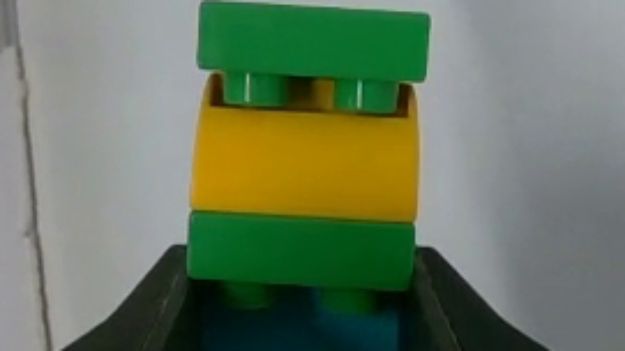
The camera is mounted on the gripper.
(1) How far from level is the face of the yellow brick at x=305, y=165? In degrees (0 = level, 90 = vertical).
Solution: 38°
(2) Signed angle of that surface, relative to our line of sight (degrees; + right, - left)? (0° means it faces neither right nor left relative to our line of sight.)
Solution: 0
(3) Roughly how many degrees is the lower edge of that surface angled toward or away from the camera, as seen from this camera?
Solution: Toward by 4°
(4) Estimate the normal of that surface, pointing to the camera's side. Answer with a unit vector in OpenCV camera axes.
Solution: x=0.01, y=-0.06, z=-1.00
